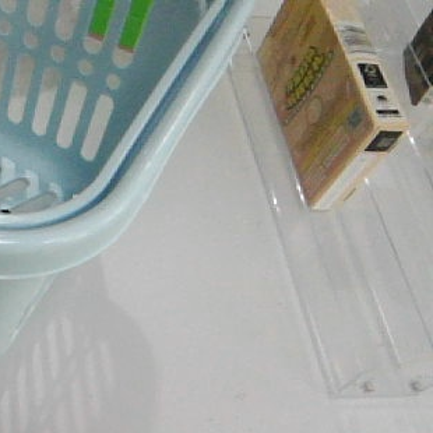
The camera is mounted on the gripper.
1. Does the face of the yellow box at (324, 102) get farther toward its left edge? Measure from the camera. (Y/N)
Y
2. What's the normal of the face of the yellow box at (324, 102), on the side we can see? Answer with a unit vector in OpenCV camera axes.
x=-0.90, y=-0.02, z=-0.43
